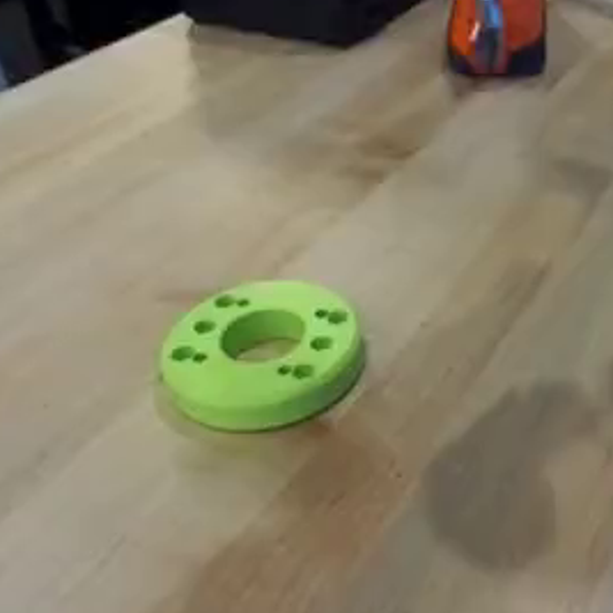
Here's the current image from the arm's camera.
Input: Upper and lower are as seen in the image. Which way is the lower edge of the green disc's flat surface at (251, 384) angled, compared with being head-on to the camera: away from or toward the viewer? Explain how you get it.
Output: Normal (right, down, forward): [-0.17, -0.77, -0.62]
Result: toward
